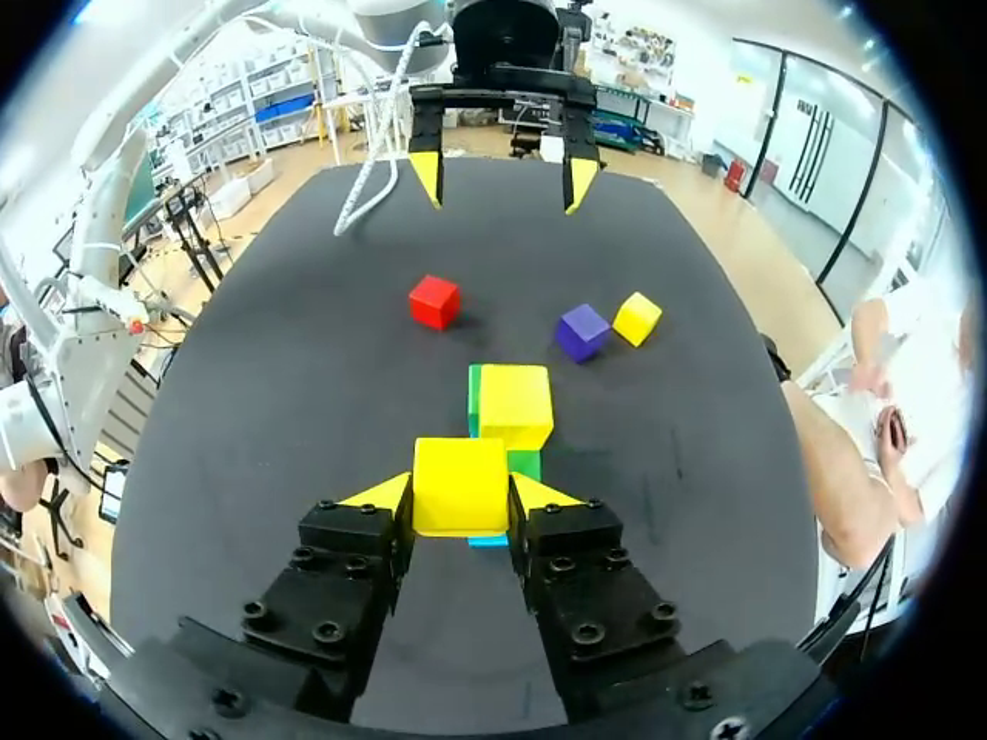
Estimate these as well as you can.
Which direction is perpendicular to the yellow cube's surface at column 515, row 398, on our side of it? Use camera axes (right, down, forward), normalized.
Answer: x=0.07, y=-0.54, z=-0.84
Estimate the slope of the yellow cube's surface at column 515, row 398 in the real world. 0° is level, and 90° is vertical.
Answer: 1 degree
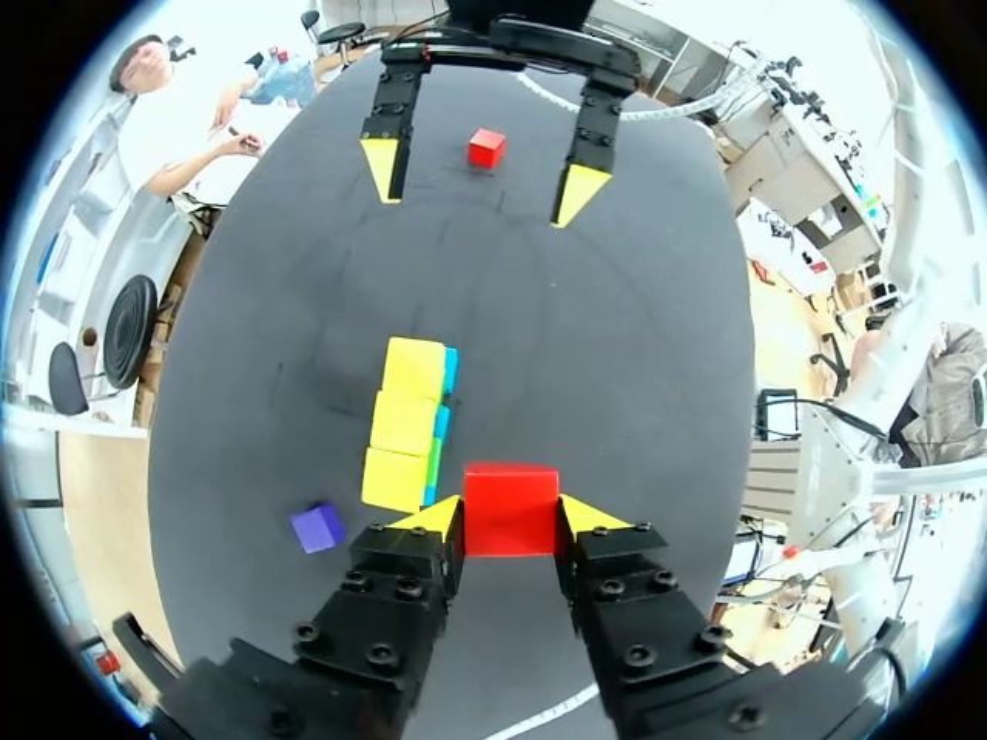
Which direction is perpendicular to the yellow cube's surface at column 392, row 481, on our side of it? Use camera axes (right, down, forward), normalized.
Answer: x=0.14, y=-0.17, z=-0.97
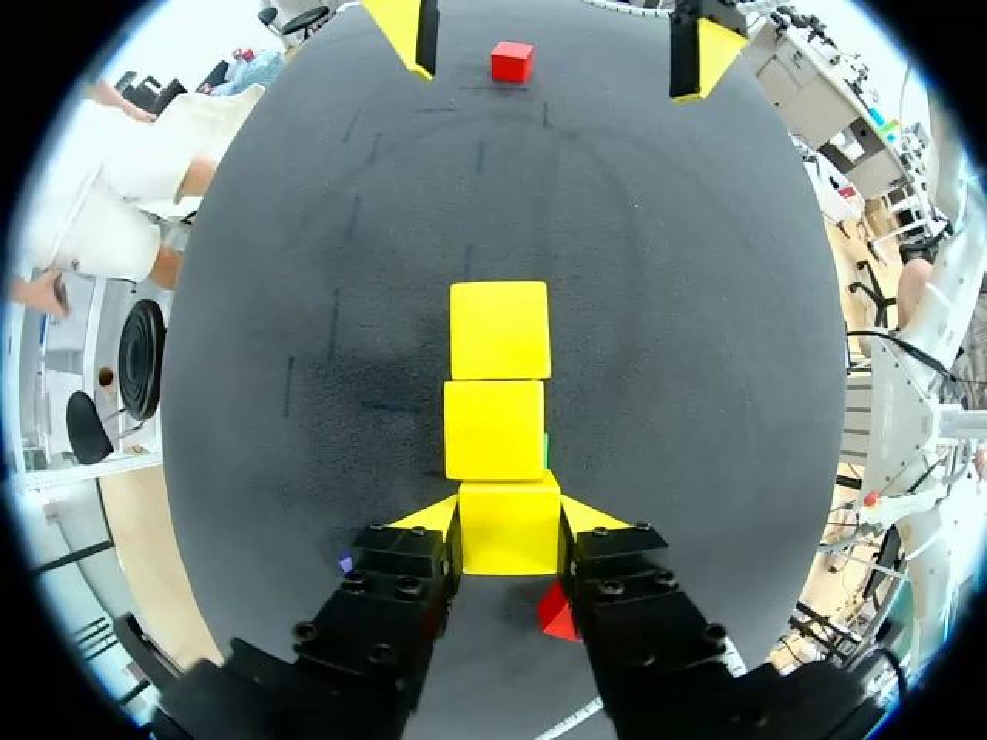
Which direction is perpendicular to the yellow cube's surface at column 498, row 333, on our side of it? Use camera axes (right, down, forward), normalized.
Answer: x=-0.03, y=-0.06, z=-1.00
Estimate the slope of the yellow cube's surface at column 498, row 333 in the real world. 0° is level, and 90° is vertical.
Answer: 1 degree
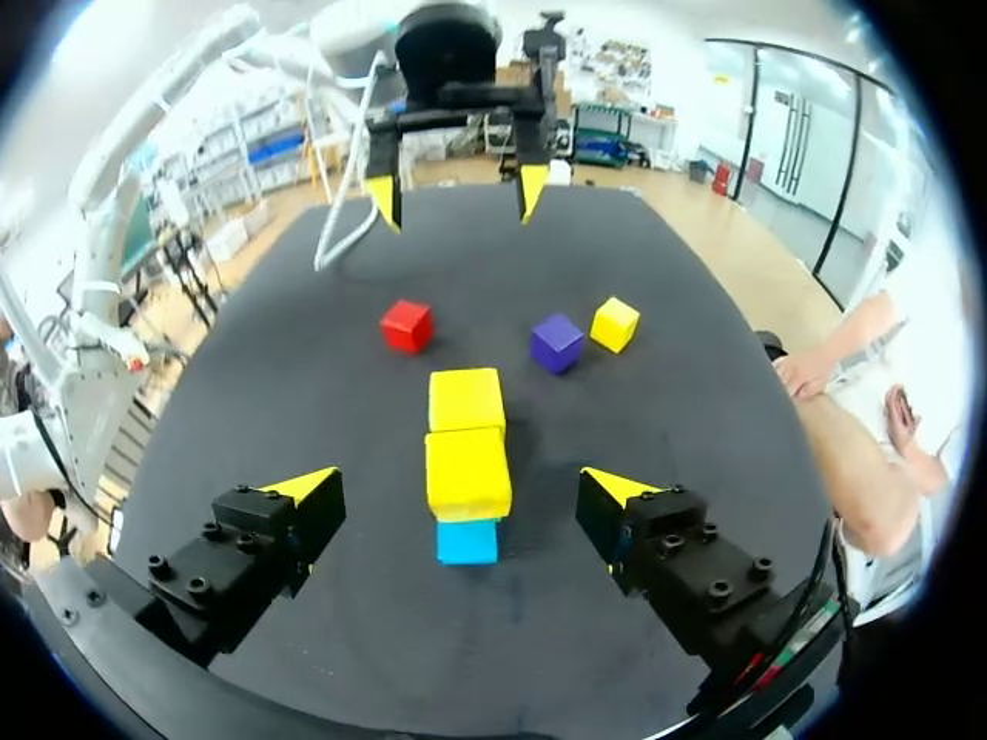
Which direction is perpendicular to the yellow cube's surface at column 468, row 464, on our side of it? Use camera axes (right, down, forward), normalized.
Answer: x=0.00, y=-0.62, z=-0.79
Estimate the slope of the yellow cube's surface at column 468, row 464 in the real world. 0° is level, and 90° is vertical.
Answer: 1 degree
